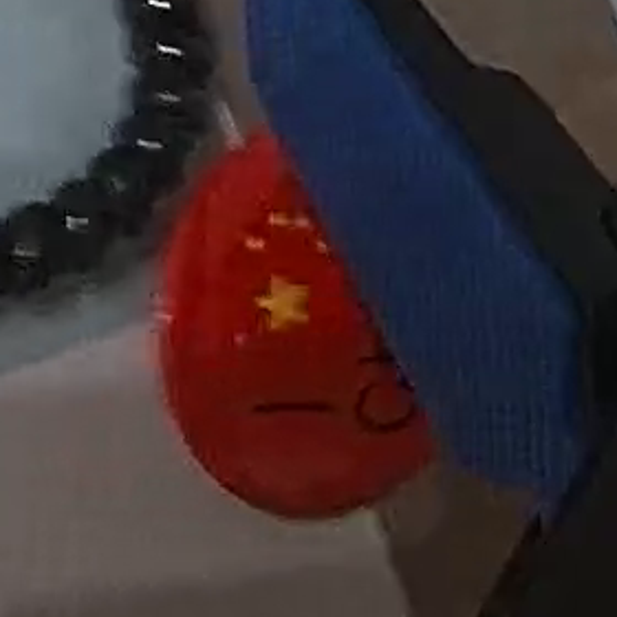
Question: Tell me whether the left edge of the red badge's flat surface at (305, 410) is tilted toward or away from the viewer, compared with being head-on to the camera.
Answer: toward

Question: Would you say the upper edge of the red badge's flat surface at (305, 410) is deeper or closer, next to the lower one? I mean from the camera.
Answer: closer

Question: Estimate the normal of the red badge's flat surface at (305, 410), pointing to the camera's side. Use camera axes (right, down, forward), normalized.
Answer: [0.39, 0.25, -0.89]

